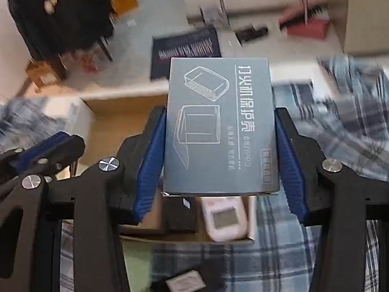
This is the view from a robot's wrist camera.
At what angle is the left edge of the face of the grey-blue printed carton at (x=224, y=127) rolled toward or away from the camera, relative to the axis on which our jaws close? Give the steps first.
Normal (right, down, forward): x=-0.11, y=-0.20, z=-0.97
Line between the fingertips: x=1.00, y=0.02, z=-0.08
Result: Away by 2 degrees.
